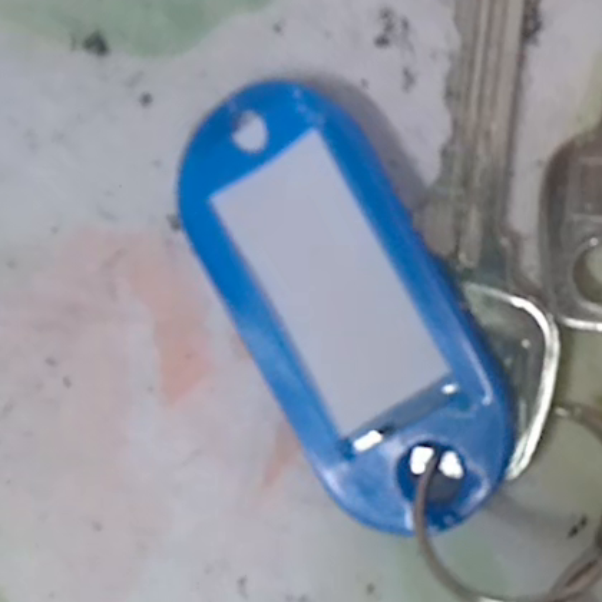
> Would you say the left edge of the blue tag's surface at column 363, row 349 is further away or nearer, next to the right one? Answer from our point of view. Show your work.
Normal (right, down, forward): (-0.27, -0.01, -0.96)
Result: further away
